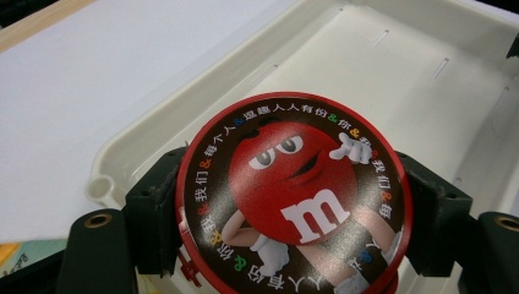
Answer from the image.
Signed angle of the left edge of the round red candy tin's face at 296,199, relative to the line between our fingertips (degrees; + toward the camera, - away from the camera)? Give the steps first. Normal (right, down, forward): [0.05, -0.41, -0.91]
Line between the fingertips: [1.00, 0.00, 0.00]
Result: 3
